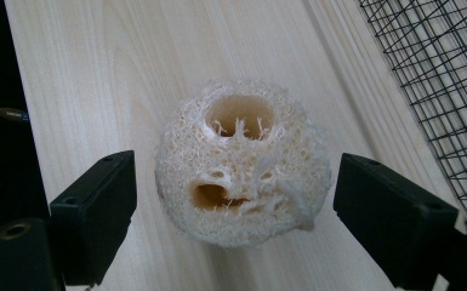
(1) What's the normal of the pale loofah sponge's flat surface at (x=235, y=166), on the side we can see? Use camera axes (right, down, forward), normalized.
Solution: x=-0.06, y=-0.30, z=-0.95
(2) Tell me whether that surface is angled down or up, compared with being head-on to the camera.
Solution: up
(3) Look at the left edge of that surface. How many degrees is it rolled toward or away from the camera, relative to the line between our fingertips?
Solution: away by 9°
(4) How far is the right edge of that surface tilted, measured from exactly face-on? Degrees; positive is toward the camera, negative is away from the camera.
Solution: 3
